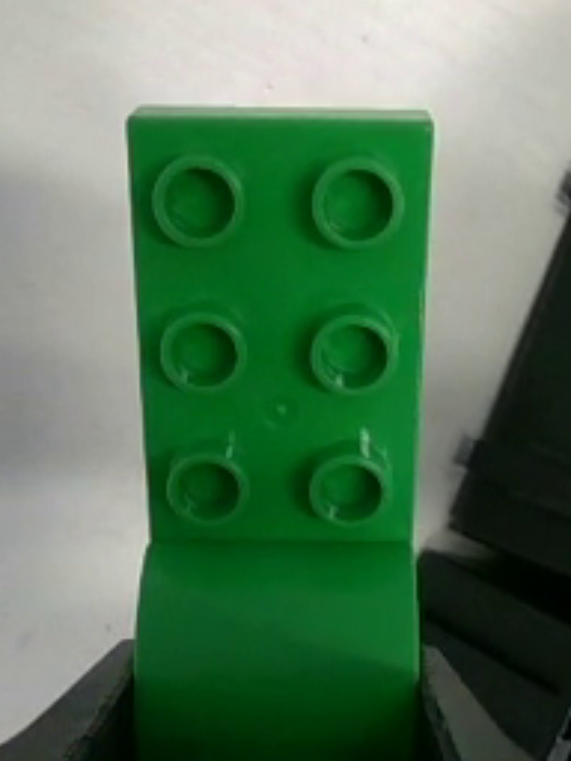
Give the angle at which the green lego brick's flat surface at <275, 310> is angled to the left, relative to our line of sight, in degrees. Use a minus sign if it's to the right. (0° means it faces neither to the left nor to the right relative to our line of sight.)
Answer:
1
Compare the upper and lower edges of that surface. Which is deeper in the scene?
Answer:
the lower edge
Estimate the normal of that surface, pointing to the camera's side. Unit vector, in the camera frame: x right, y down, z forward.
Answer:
(-0.01, 0.32, -0.95)
